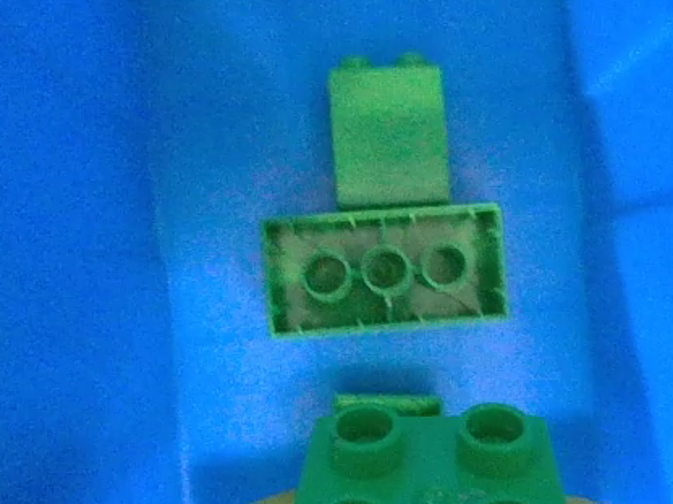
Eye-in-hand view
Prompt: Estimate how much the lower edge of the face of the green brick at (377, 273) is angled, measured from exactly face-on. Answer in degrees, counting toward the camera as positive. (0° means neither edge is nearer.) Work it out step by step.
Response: Normal (right, down, forward): [0.01, -0.07, -1.00]
Result: 2

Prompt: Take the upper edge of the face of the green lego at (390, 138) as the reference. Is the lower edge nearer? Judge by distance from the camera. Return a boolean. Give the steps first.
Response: Normal (right, down, forward): [-0.03, -0.09, -1.00]
Result: true

